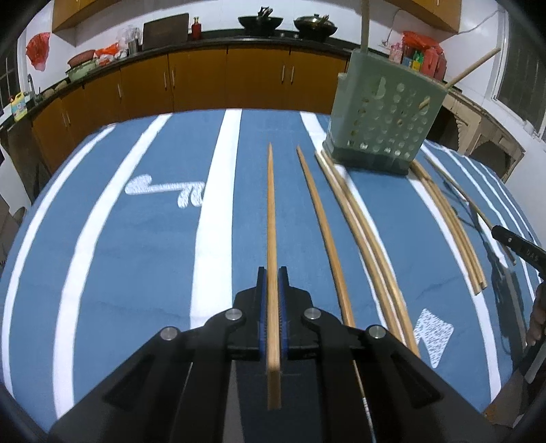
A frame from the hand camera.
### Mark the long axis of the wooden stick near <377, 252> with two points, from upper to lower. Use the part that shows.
<323, 153> and <415, 358>

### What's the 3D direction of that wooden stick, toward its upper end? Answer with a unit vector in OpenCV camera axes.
(-0.15, -0.76, 0.63)

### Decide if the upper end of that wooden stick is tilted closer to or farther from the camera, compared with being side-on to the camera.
farther

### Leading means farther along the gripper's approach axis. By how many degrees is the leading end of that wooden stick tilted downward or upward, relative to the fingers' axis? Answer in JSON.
{"direction": "up", "degrees": 35}

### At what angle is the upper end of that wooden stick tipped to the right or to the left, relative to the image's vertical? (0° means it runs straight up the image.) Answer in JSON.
{"direction": "left", "degrees": 24}

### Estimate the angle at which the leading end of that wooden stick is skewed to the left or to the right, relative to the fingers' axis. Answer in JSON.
{"direction": "left", "degrees": 10}

